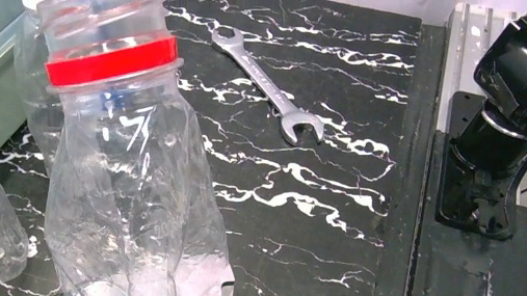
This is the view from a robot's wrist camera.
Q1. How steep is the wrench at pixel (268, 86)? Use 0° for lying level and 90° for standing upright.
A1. 1°

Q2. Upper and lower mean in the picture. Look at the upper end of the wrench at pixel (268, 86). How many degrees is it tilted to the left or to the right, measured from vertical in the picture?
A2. 40° to the left

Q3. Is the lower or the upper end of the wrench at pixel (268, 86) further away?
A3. the upper end

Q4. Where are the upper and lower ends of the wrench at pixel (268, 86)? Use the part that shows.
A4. (218, 26) and (316, 145)

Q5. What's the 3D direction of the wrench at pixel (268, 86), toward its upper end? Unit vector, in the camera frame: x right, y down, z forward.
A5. [-0.49, -0.67, 0.55]

